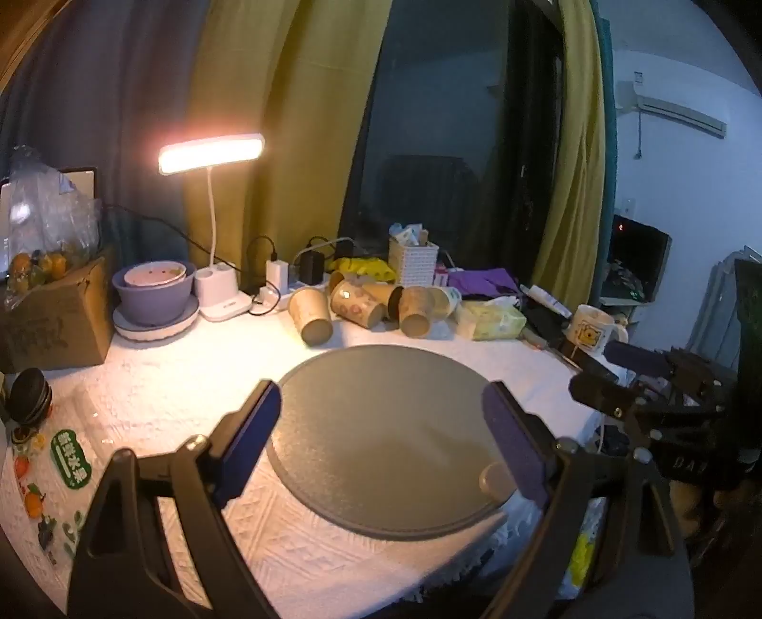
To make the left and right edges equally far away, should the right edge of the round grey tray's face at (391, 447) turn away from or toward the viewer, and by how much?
Turn it toward the viewer by 10°
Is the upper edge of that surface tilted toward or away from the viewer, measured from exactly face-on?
Away from the viewer
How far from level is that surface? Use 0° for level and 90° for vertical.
1°
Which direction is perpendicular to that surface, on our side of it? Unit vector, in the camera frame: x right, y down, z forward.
[0.12, -0.90, -0.41]
